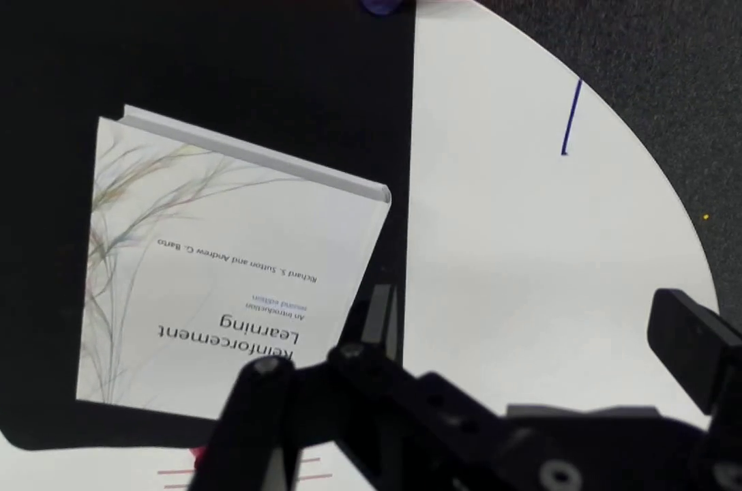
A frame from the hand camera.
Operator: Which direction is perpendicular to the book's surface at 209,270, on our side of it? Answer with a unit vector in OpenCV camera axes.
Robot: (0.03, 0.48, -0.88)
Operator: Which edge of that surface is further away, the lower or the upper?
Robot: Lower.
